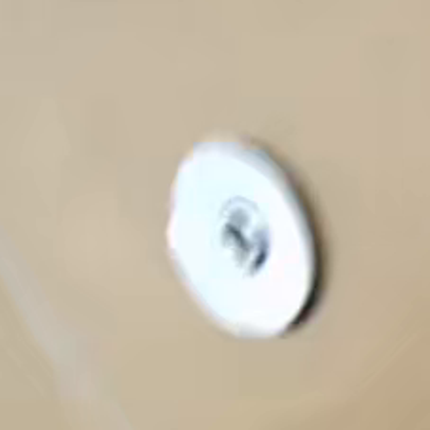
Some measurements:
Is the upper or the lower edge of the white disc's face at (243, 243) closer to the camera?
Upper.
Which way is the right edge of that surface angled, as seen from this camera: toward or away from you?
Toward.
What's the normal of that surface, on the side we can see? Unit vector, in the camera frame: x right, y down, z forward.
x=-0.76, y=0.19, z=-0.62
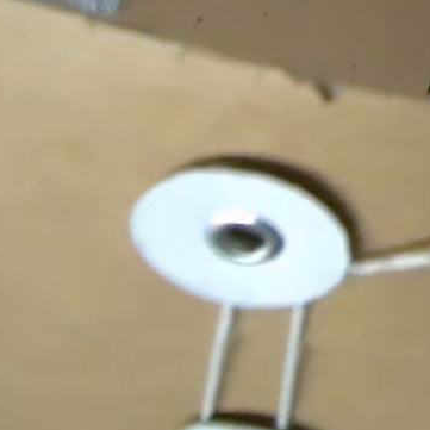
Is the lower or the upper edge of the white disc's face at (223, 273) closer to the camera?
Upper.
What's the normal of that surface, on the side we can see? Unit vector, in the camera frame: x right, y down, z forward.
x=-0.38, y=0.79, z=-0.48
